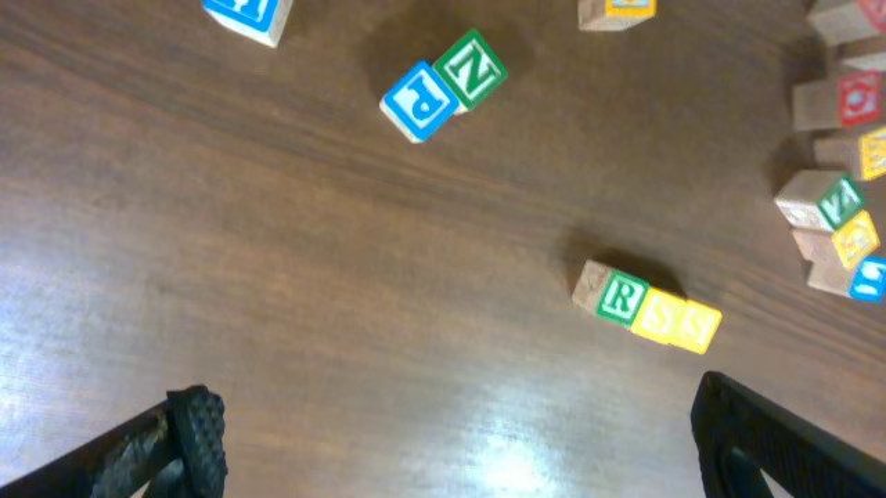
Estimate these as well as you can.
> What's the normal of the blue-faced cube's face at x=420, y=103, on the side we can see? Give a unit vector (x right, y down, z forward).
(0.19, 0.20, -0.96)
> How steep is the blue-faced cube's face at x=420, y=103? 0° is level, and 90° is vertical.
1°.
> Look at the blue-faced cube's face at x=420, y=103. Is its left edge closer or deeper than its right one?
Closer.
